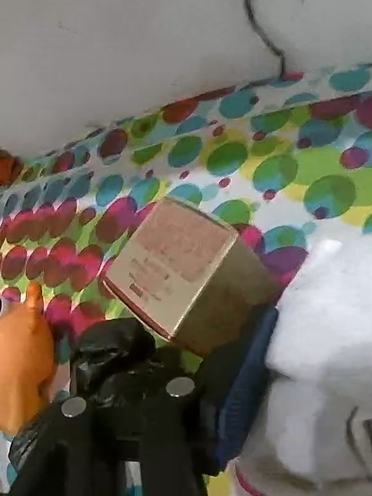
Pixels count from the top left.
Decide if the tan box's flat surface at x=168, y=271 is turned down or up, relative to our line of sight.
up
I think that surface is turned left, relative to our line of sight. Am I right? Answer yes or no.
yes
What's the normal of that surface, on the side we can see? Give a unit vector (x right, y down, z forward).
[-0.50, -0.45, -0.74]
